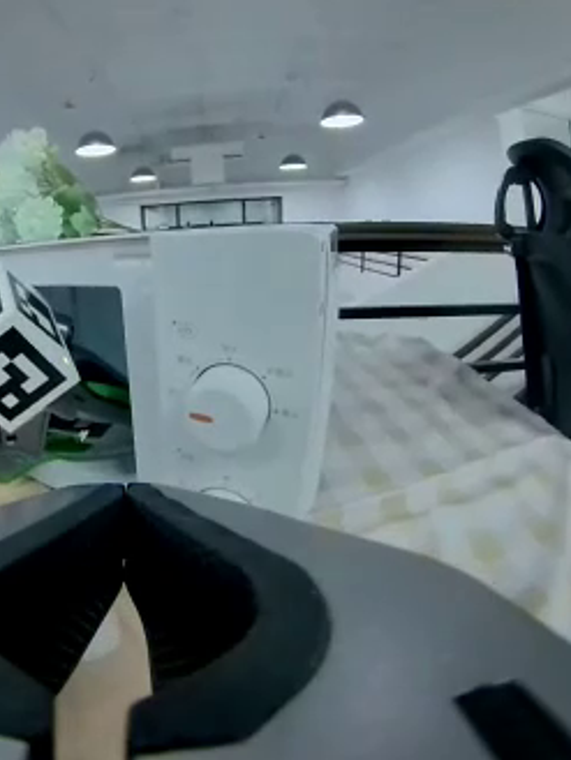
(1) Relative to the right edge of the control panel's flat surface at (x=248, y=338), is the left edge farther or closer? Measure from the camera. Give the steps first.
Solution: Normal (right, down, forward): x=-0.15, y=0.42, z=-0.90
Result: Farther
